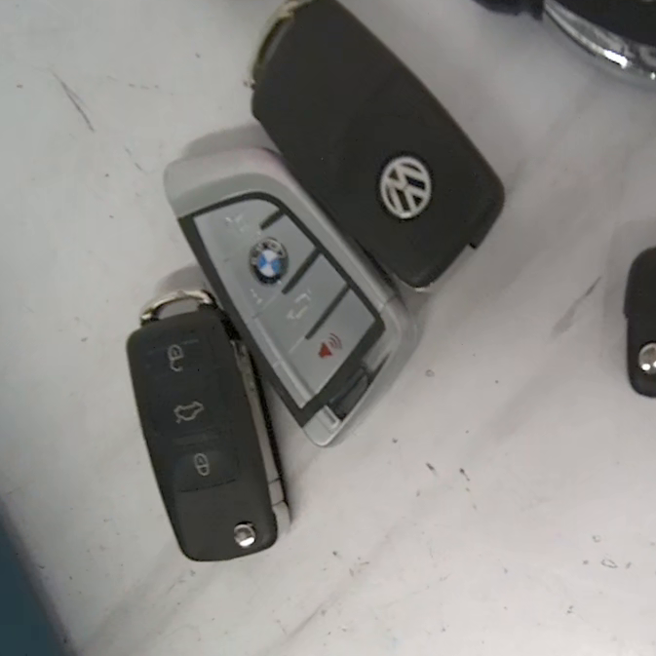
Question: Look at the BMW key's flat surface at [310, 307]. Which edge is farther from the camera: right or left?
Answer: Left.

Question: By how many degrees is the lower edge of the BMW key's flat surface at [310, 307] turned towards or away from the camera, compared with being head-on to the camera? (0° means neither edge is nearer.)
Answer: 4 deg towards.

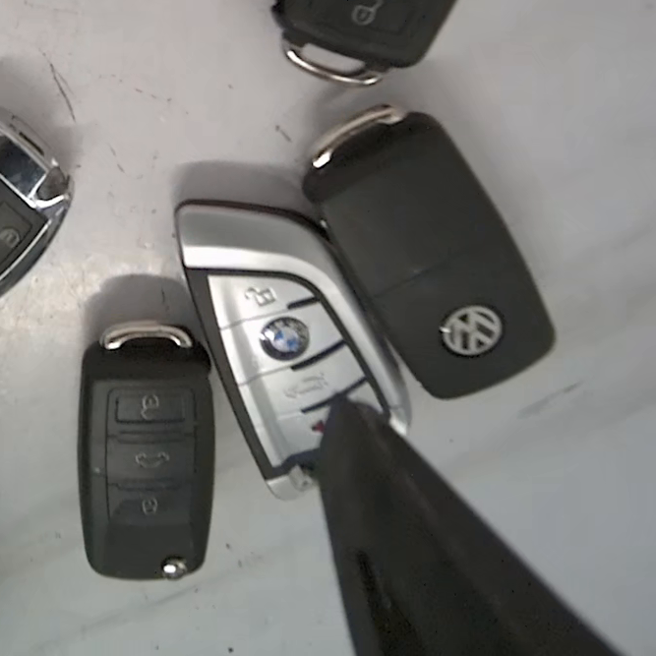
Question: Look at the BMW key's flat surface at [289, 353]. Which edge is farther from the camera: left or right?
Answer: Right.

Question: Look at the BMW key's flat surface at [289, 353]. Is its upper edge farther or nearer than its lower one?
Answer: Nearer.

